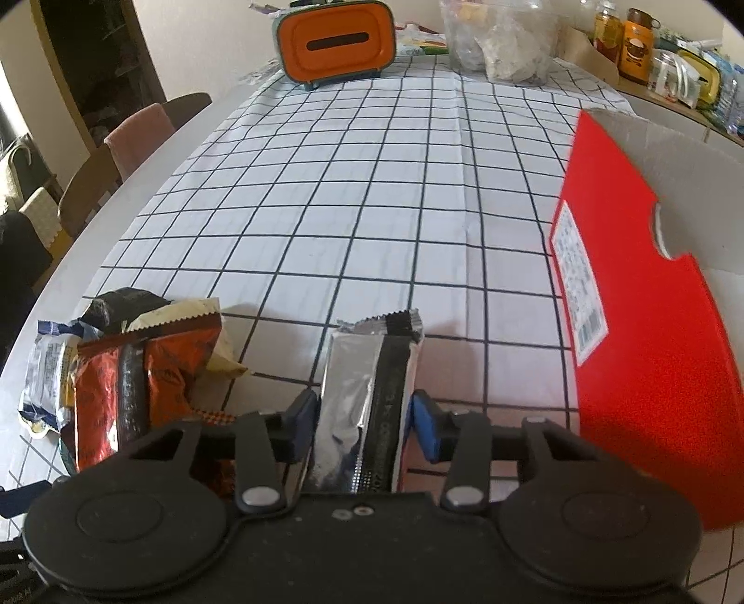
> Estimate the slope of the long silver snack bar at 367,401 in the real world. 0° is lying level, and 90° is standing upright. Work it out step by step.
Ends: lower 348,499; upper 385,303
Axis, upper to lower (right, down, forward): [-0.17, 0.84, -0.51]
Up: [-0.10, -0.59, -0.80]
Result: 4°
